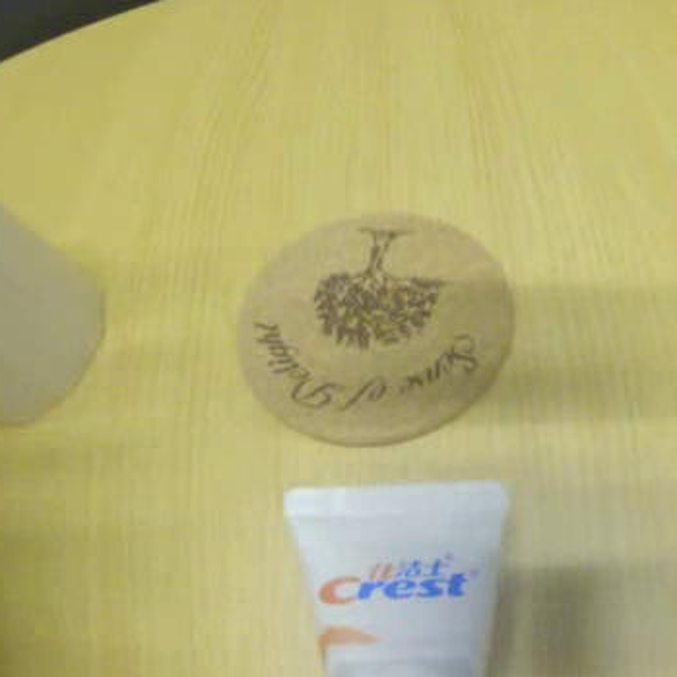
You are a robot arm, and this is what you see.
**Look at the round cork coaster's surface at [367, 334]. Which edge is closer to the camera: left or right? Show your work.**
Normal (right, down, forward): [-0.22, -0.46, -0.86]
Result: Right

